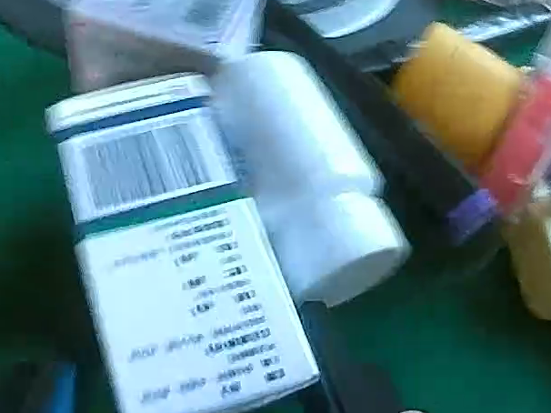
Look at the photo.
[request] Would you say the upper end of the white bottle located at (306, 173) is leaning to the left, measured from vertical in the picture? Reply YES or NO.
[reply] YES
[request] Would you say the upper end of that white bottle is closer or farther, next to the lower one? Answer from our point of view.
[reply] Farther
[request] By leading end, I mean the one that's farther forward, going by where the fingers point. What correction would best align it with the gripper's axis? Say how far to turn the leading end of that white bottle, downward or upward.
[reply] Turn it down by 41°
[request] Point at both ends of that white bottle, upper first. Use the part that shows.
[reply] (249, 52) and (359, 295)
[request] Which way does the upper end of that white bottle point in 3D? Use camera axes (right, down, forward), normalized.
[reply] [-0.33, -0.83, 0.45]
